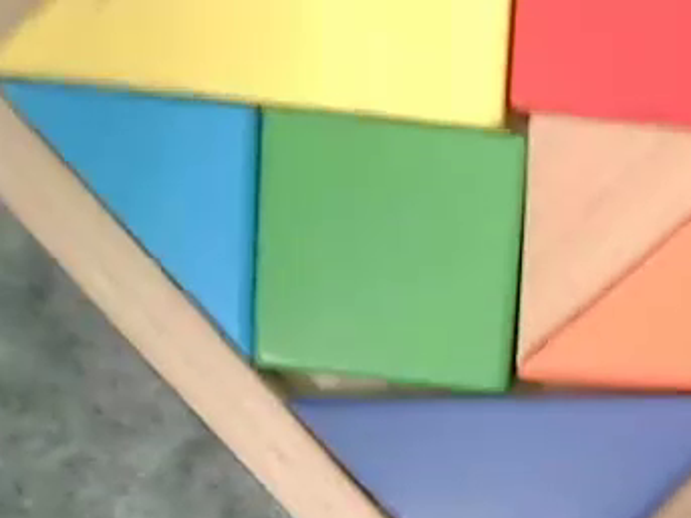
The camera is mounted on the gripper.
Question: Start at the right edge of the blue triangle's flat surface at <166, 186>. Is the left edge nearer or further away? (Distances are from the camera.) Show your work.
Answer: Normal (right, down, forward): x=-0.30, y=0.01, z=-0.96
Result: further away

